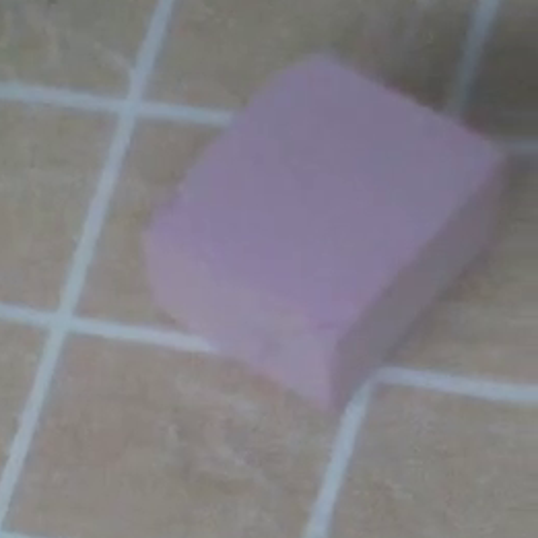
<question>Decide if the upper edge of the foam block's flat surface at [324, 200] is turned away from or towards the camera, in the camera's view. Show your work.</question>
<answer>Normal (right, down, forward): (-0.04, -0.37, -0.93)
Result: Away</answer>
